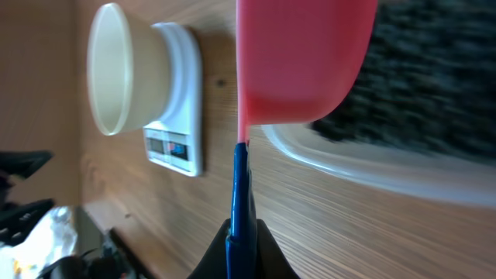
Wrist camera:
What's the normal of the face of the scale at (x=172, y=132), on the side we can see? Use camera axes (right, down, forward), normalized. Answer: x=-0.71, y=0.19, z=-0.68
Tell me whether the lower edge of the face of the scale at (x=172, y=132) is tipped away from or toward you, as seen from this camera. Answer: Away from me
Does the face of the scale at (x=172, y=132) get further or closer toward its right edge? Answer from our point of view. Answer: Closer
